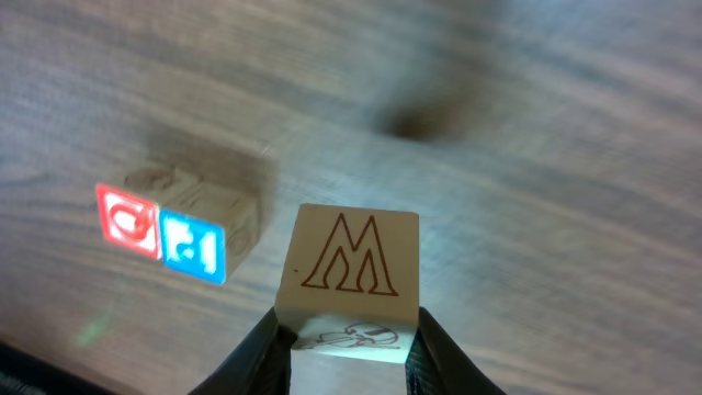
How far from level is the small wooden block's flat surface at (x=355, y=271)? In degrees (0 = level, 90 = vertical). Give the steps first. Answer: Normal (right, down, forward): x=-0.04, y=-0.65, z=-0.76
Up: x=-0.25, y=0.45, z=-0.86
Result: 68 deg
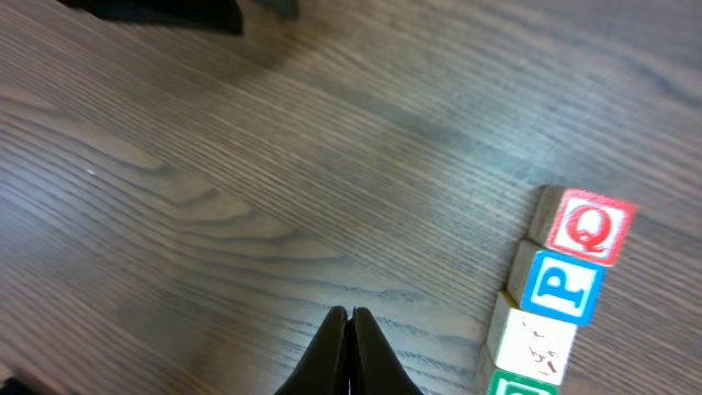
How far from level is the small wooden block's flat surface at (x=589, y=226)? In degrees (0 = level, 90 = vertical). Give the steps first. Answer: Normal (right, down, forward): x=-0.22, y=0.06, z=-0.97
Up: x=-0.20, y=0.06, z=-0.98
Result: 1 deg
